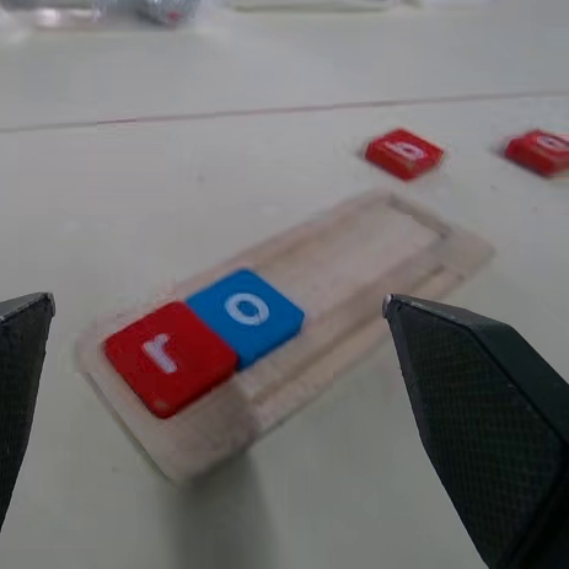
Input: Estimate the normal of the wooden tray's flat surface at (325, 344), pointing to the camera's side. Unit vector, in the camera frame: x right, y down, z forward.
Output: [0.23, -0.73, -0.64]
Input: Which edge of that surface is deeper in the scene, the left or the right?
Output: right
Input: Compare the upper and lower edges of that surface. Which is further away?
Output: upper
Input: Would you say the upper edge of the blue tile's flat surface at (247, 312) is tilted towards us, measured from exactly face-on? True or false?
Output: false
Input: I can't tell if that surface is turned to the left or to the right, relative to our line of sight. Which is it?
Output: right
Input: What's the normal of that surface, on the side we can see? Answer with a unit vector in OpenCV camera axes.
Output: [0.27, -0.65, -0.71]
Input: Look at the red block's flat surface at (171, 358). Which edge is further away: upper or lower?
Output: upper
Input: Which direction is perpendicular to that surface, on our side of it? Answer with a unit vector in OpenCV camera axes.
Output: [0.23, -0.66, -0.71]
